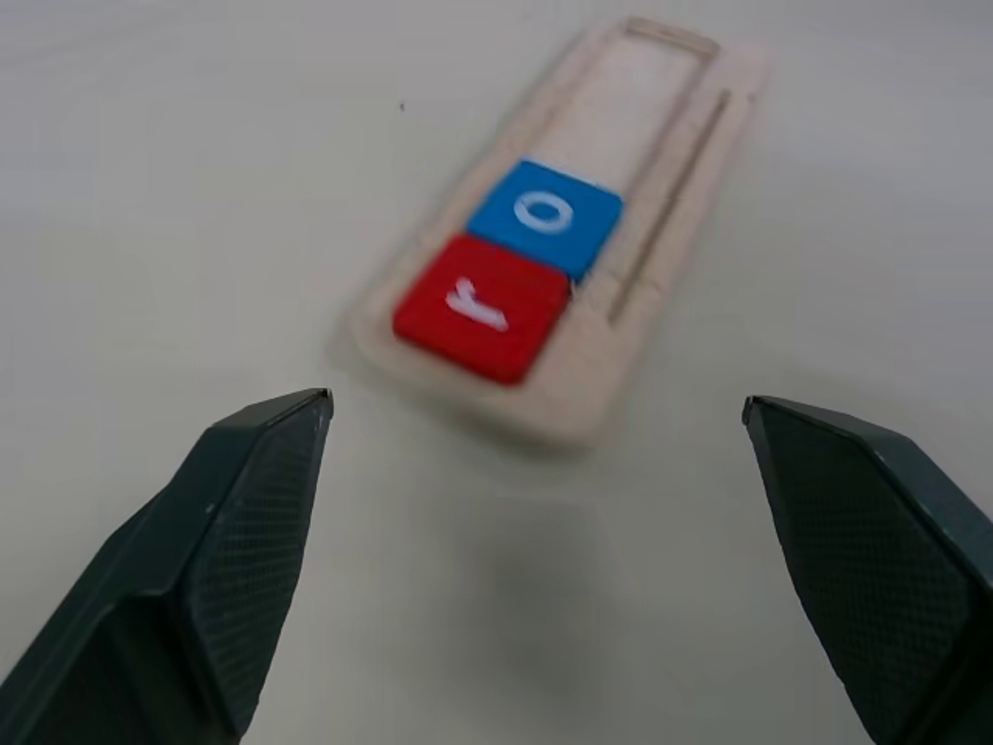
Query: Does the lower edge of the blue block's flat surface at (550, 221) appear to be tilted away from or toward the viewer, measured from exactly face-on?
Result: Toward
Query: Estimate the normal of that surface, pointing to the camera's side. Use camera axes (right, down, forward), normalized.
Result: [0.04, -0.55, -0.83]
